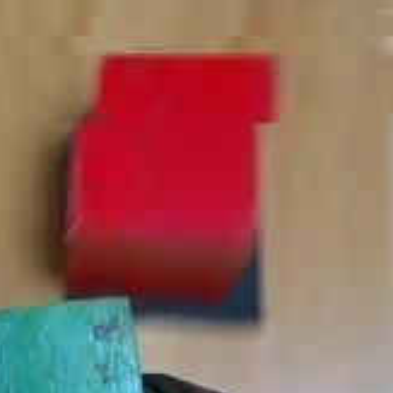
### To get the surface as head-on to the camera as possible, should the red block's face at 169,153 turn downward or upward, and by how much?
Turn it down by 26°

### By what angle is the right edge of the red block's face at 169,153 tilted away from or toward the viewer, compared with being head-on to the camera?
Away by 7°

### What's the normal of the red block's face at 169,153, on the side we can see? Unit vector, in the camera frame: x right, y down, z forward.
(0.13, -0.39, -0.91)

